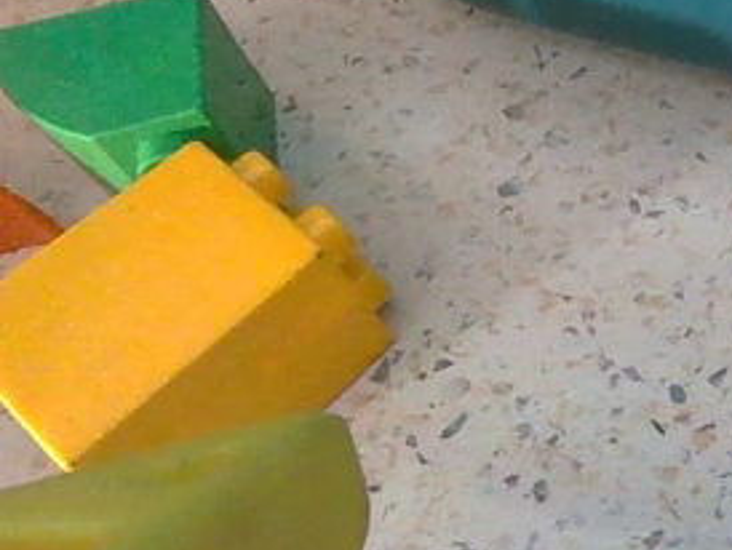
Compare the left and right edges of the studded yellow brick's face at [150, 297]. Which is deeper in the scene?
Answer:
the left edge
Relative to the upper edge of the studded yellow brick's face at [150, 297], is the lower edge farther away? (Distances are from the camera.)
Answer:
no
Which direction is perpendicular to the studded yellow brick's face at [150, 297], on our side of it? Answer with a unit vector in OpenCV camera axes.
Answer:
[-0.32, -0.47, -0.82]
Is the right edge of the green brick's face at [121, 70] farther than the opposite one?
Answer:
no
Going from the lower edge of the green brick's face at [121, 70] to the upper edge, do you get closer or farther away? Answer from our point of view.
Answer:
farther away
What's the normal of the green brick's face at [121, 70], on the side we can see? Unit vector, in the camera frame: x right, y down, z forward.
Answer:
[-0.33, -0.47, -0.82]
